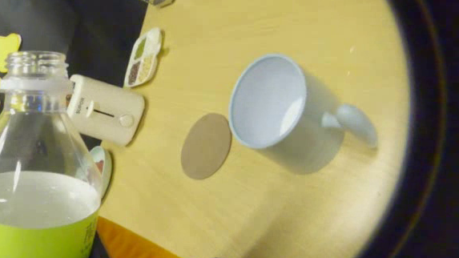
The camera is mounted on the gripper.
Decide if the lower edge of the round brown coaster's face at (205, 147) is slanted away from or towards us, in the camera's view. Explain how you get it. Normal (right, down, forward): [-0.68, -0.32, -0.65]
Result: Towards.
